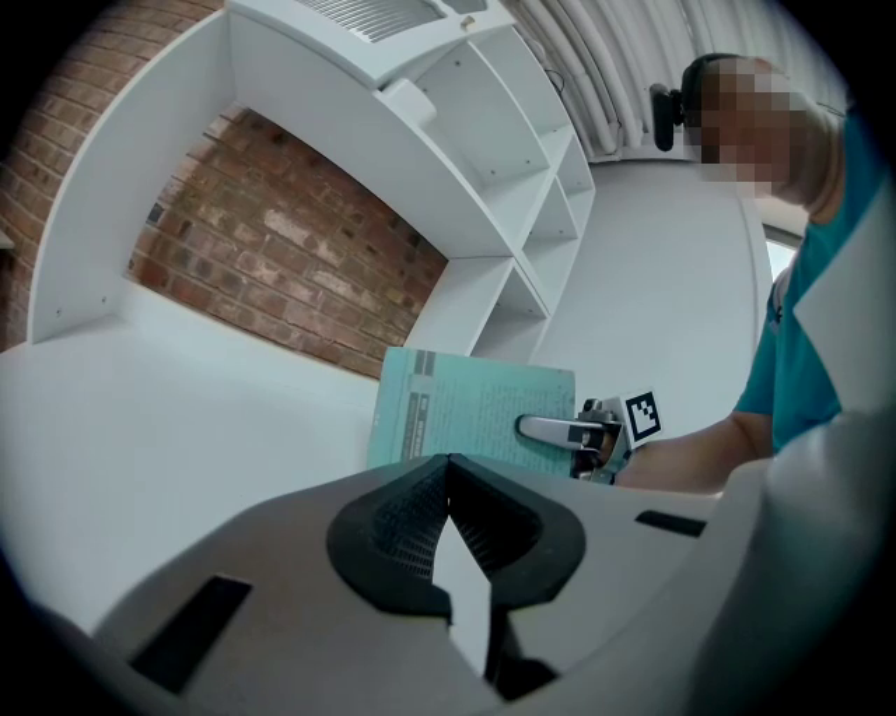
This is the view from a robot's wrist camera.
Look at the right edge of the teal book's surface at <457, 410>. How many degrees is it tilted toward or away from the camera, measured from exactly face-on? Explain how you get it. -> Normal (right, down, forward): (-0.01, -0.18, -0.98)
Result: away from the camera by 2°
